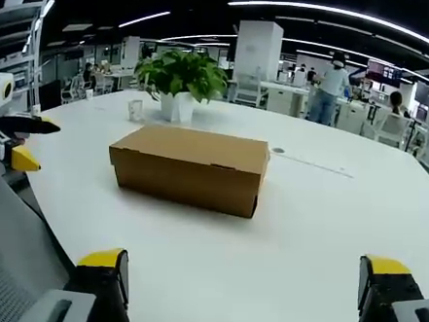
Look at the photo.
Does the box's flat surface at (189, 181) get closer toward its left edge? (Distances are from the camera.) Nope
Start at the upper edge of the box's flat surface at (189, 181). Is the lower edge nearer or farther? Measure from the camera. Farther
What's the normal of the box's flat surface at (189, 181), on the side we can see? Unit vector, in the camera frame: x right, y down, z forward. x=-0.29, y=0.44, z=-0.85
